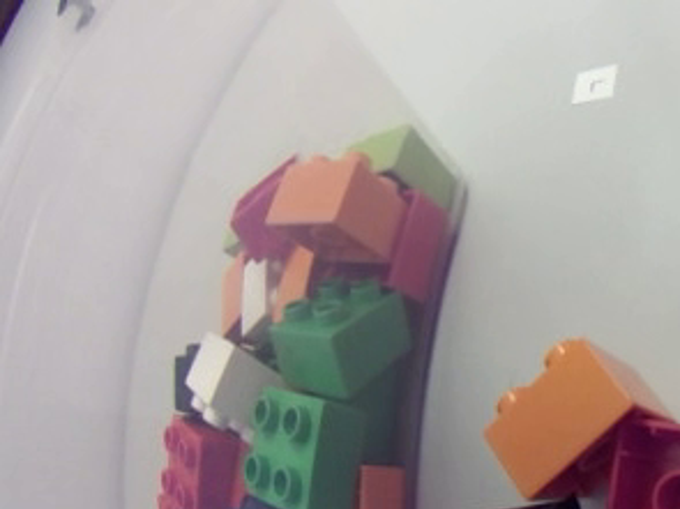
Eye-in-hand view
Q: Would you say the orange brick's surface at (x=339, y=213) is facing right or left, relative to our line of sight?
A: right
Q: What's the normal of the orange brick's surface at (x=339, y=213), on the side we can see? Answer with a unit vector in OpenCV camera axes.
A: x=0.69, y=-0.07, z=-0.72
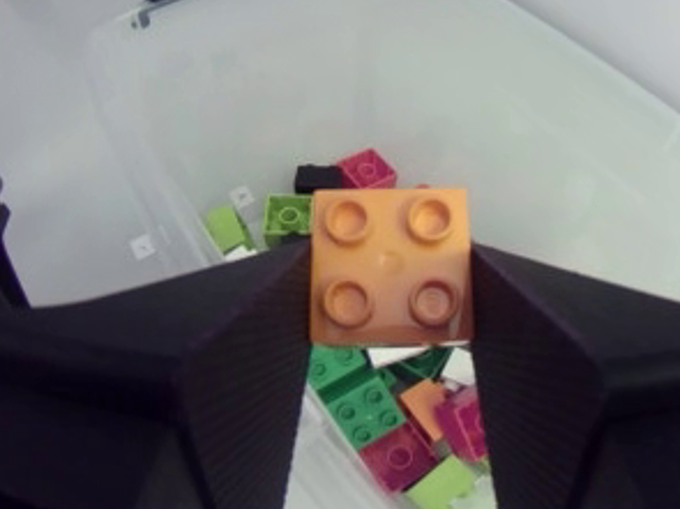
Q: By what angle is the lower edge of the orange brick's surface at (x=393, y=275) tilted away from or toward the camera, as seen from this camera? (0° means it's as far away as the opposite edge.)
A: toward by 5°
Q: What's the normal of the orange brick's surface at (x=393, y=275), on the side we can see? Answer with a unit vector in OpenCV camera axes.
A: x=-0.13, y=-0.13, z=-0.98
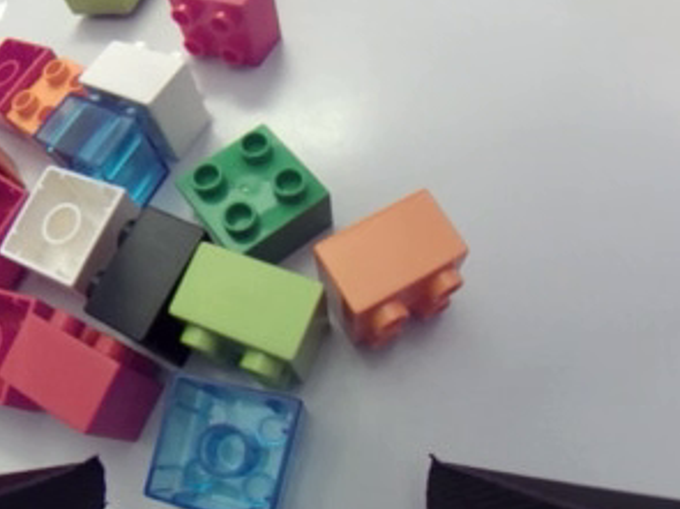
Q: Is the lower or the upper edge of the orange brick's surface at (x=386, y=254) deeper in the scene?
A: upper
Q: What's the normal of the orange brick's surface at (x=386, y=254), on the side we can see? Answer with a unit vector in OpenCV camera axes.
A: x=-0.02, y=-0.38, z=-0.92
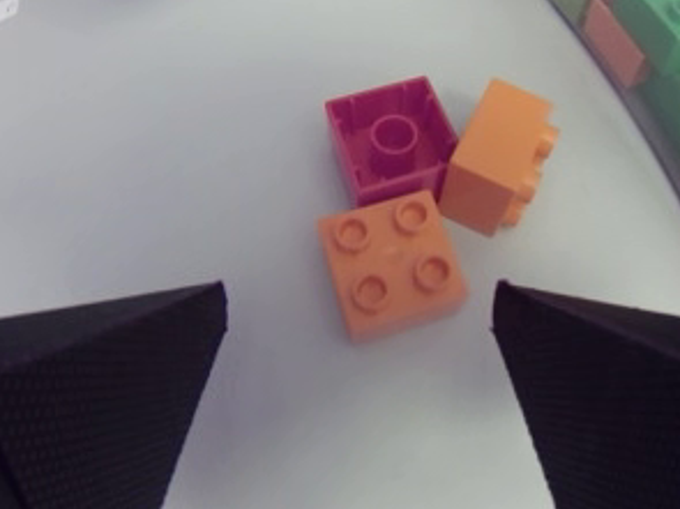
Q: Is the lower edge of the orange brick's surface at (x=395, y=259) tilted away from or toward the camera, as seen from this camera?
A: toward
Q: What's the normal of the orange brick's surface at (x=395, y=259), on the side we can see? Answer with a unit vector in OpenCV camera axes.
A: x=-0.06, y=-0.33, z=-0.94
